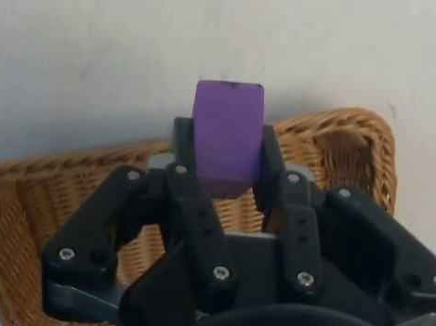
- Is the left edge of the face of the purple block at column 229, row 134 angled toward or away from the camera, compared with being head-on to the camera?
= toward the camera
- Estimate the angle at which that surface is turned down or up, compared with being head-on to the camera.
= up by 21°
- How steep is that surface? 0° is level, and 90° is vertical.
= 47°
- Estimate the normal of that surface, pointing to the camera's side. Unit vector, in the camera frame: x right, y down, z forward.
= [0.13, -0.32, -0.94]
